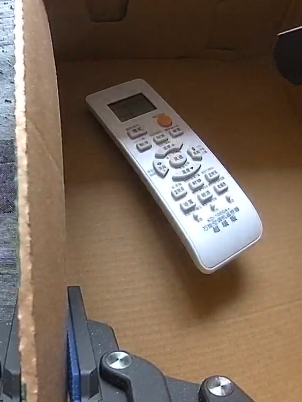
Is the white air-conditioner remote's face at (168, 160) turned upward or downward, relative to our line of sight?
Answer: up
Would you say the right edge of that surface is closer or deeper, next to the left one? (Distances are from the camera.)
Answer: deeper
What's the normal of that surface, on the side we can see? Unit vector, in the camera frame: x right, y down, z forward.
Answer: x=0.13, y=-0.51, z=-0.85
